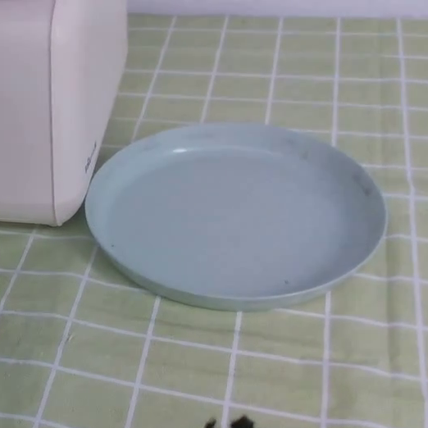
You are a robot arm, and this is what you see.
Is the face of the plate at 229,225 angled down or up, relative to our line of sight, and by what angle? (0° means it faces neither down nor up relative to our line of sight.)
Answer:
50 degrees up
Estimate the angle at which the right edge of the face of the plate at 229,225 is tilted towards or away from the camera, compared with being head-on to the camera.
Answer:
8 degrees away
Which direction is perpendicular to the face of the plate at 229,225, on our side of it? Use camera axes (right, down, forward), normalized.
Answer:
[0.08, -0.77, -0.63]
